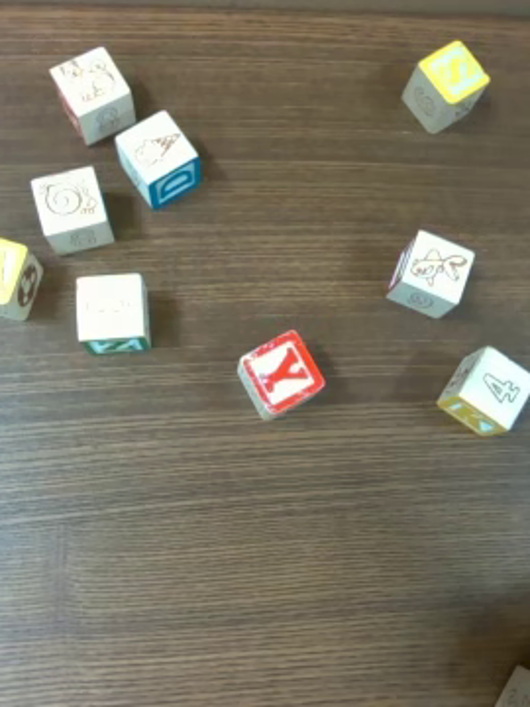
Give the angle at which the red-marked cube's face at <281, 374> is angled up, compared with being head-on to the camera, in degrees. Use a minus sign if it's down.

10

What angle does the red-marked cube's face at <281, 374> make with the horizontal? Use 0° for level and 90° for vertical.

2°

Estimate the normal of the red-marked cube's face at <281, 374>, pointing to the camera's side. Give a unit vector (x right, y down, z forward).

(0.08, -0.20, -0.98)

